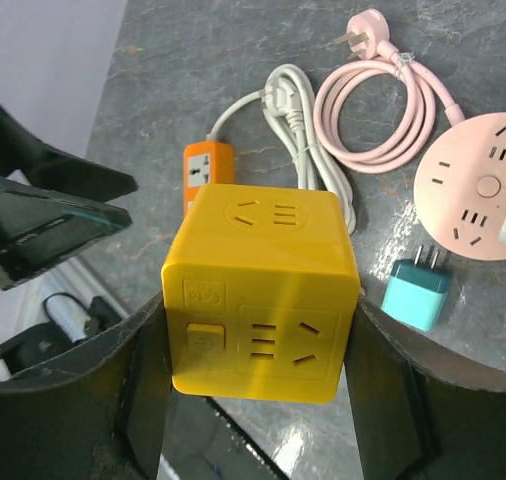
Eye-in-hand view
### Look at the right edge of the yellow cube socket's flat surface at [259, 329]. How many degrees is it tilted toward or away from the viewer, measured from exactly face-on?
toward the viewer by 3 degrees

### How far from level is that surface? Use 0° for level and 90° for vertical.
42 degrees

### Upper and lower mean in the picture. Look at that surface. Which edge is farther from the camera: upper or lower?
the lower edge

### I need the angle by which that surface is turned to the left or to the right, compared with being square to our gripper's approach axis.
to the left by 2 degrees

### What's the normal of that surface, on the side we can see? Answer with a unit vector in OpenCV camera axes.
x=-0.05, y=0.41, z=-0.91

